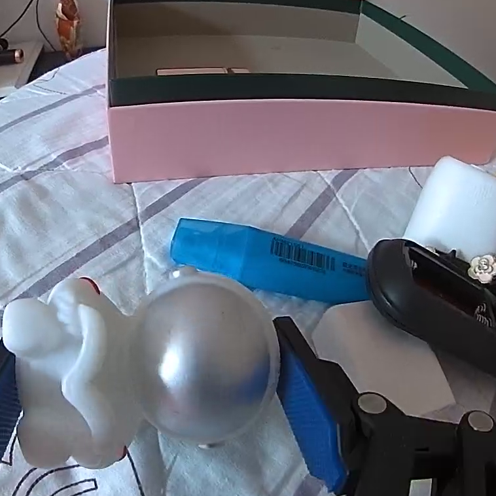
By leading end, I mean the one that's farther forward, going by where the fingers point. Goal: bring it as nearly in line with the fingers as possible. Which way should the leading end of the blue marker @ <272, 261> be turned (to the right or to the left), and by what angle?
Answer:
turn it right by 74°
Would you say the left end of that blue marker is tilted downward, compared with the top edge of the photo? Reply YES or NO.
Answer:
NO
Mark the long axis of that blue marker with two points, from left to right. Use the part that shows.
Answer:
<173, 234> and <371, 288>
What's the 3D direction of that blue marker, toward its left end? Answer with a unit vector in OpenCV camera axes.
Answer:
[-0.96, -0.26, -0.05]
